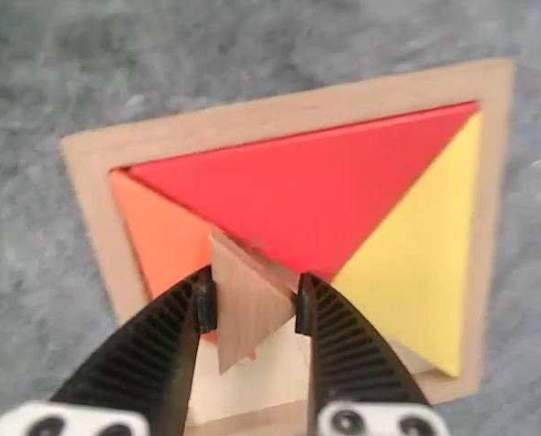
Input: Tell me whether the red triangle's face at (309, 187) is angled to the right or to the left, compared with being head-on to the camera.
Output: Right.
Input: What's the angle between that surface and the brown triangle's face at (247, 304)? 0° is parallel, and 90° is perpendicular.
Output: 24°.
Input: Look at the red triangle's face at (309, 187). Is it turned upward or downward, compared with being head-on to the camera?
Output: Down.
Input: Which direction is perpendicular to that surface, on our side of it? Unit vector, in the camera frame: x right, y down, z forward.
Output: x=0.21, y=0.37, z=-0.90
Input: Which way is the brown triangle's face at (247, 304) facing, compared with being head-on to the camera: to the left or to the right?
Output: Left.
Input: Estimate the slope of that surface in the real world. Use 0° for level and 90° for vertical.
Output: 24°.
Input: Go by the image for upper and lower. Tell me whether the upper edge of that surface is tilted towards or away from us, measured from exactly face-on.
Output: Towards.
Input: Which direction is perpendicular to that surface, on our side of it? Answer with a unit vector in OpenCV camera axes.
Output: x=-0.20, y=0.37, z=-0.91
